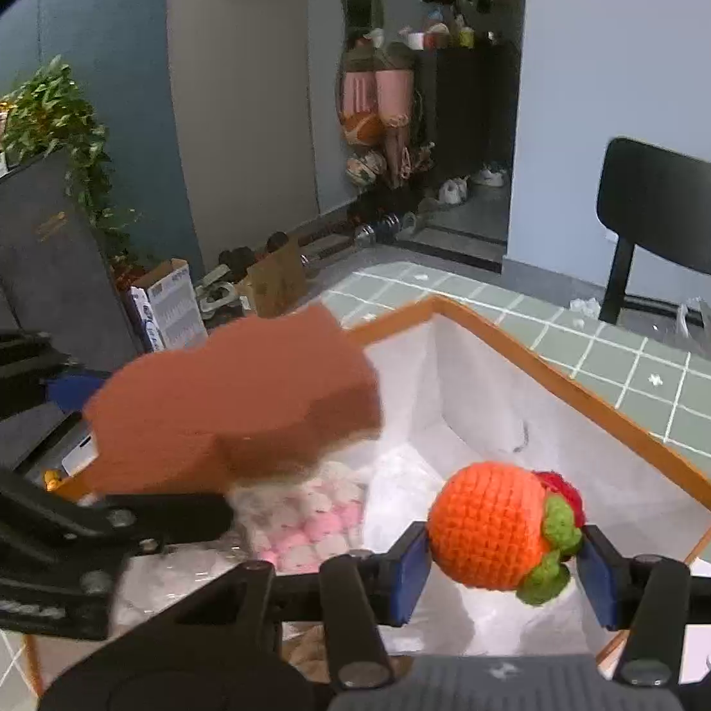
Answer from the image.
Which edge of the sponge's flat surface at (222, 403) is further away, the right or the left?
Left.

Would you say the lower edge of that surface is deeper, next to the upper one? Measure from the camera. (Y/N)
N

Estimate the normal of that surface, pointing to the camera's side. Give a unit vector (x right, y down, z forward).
x=-0.10, y=-0.77, z=-0.63

